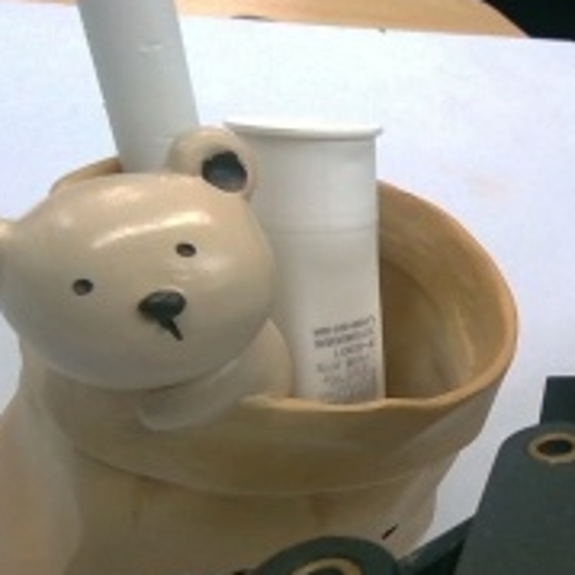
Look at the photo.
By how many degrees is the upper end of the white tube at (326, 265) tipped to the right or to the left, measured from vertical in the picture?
left by 6°

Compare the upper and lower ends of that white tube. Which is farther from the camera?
lower

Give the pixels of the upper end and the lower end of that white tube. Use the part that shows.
(310, 119) and (342, 405)

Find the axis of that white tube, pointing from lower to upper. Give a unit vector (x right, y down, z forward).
x=-0.11, y=-0.96, z=-0.28

